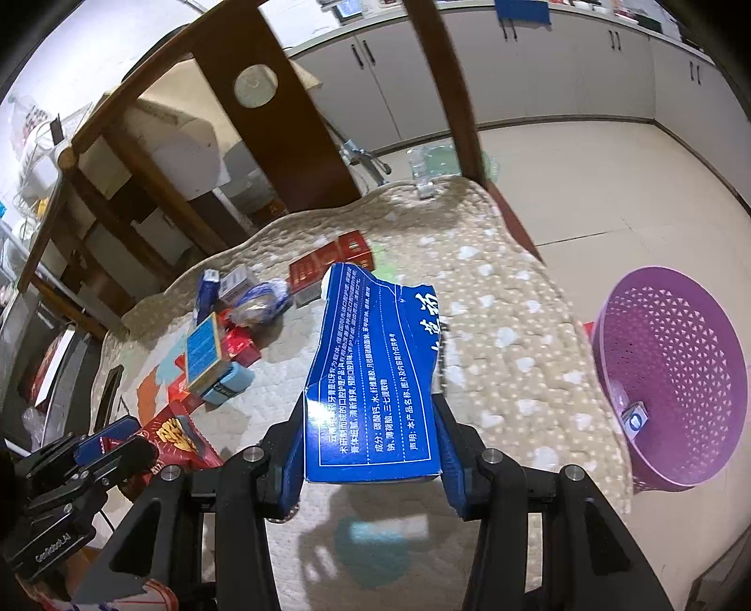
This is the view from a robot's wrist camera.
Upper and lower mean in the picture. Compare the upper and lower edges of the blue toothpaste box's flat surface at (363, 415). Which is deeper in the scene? The upper edge.
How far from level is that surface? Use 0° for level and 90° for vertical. 22 degrees.
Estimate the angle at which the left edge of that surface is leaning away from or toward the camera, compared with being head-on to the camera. Away from the camera by 4 degrees.
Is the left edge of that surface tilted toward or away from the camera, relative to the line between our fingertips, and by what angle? Away from the camera by 2 degrees.
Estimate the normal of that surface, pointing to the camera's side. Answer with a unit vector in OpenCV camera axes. [-0.02, -0.71, -0.71]
